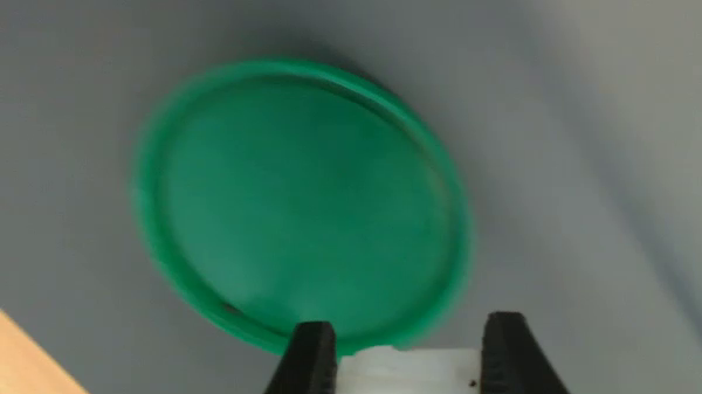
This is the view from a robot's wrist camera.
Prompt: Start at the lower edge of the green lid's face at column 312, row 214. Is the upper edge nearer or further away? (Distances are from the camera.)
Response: nearer

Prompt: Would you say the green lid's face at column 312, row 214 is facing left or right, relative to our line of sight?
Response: left

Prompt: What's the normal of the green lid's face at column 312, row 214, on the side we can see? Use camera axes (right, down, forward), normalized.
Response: [-0.21, 0.46, -0.86]

